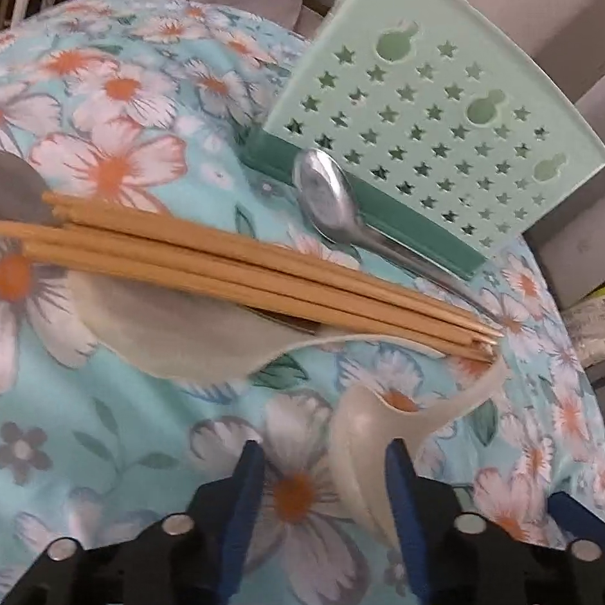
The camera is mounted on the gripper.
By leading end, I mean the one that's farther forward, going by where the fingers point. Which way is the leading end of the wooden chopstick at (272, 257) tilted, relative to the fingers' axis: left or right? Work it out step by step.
Ends: right (501, 333); left (41, 203)
Axis, left to right (right, down, forward): x=0.87, y=0.22, z=0.44
Fingers: x=0.05, y=-0.14, z=0.99
Result: Right.
